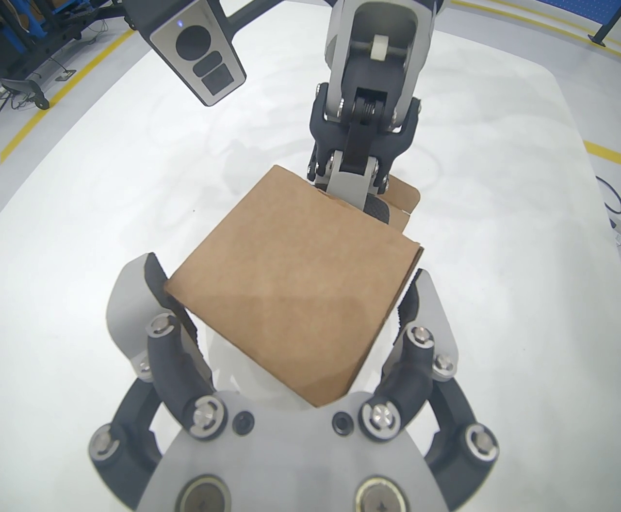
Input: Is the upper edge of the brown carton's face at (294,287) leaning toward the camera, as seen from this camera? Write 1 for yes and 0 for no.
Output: 0
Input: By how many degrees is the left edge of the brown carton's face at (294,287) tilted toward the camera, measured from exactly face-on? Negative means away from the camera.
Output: 2
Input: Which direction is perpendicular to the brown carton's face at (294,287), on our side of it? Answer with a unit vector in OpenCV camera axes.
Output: (0.10, -0.40, -0.91)
